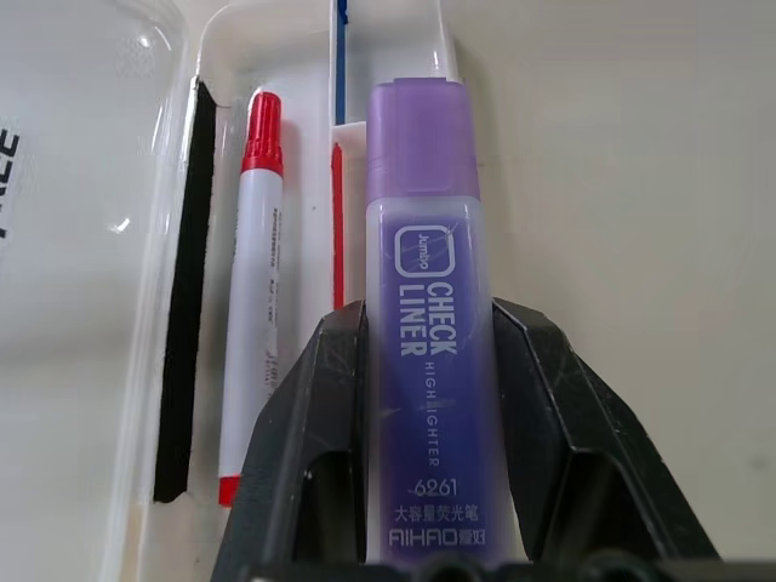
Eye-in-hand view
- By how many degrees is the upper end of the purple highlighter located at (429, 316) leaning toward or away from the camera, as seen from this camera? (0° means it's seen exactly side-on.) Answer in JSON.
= {"direction": "away", "degrees": 21}
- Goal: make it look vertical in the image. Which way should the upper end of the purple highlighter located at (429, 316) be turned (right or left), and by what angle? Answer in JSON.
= {"turn": "right", "degrees": 4}
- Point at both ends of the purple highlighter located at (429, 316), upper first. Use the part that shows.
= (414, 78) and (444, 566)
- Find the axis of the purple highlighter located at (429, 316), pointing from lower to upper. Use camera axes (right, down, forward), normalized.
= [-0.03, -0.94, 0.34]
